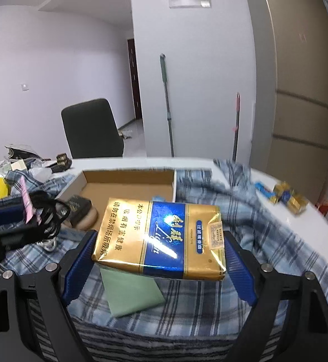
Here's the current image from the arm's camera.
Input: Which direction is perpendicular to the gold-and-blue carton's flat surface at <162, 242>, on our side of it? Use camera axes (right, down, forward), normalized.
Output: x=0.01, y=-0.72, z=-0.69
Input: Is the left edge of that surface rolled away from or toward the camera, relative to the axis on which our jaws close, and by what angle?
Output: away from the camera by 1 degree
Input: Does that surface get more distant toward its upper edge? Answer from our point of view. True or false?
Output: true
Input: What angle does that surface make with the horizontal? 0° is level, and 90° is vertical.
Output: 12 degrees
